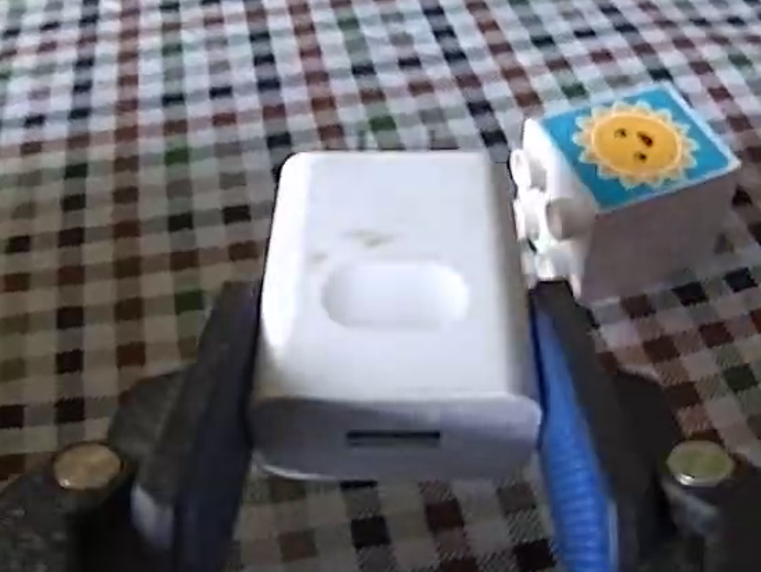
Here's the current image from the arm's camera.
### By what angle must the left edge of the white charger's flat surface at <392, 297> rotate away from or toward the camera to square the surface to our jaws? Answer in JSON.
{"turn": "toward", "degrees": 3}

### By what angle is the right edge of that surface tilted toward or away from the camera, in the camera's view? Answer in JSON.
{"direction": "toward", "degrees": 3}

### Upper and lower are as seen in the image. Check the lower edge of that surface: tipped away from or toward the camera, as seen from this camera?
toward

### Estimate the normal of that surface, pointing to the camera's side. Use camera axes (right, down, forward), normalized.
(-0.05, -0.61, -0.79)

